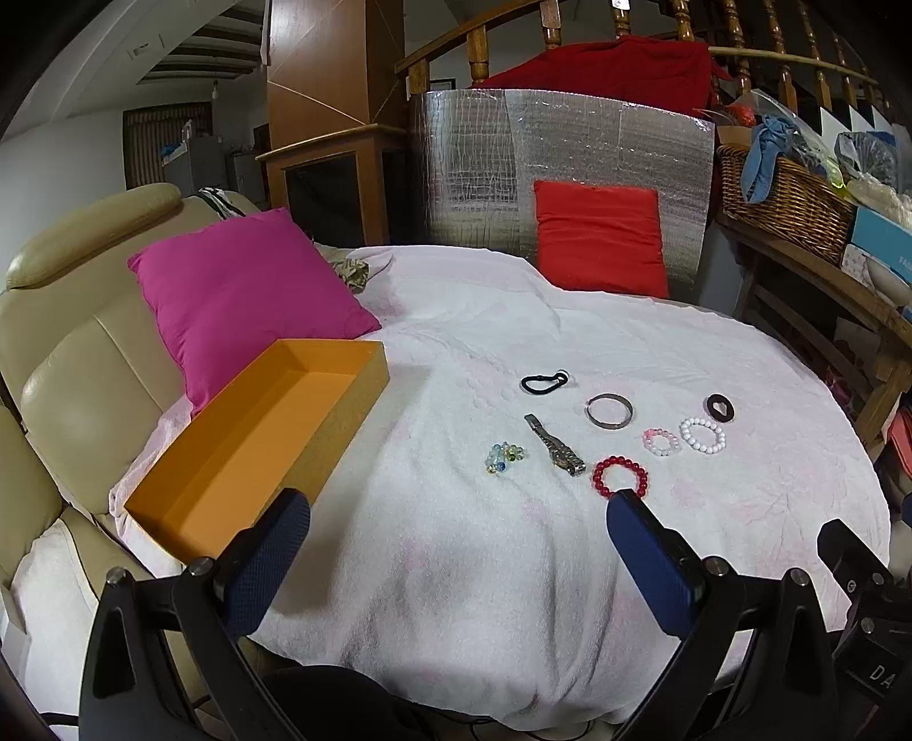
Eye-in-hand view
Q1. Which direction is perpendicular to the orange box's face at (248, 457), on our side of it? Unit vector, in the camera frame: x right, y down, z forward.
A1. x=-0.04, y=-0.82, z=-0.57

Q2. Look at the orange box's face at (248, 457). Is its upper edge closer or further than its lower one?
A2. Further

